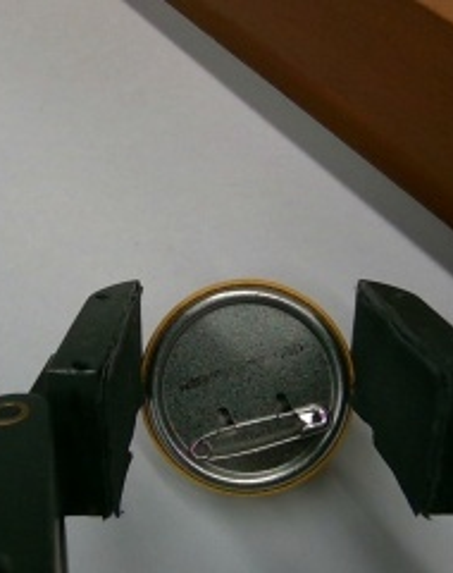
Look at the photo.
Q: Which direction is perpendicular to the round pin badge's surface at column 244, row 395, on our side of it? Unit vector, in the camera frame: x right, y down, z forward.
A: [0.01, -0.17, -0.99]
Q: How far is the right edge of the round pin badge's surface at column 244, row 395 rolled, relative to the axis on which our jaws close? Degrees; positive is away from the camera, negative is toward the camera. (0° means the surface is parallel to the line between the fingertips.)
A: -2
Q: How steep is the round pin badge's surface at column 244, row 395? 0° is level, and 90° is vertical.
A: 16 deg
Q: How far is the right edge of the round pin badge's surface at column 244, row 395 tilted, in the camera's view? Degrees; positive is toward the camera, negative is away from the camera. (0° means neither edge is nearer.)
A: -2
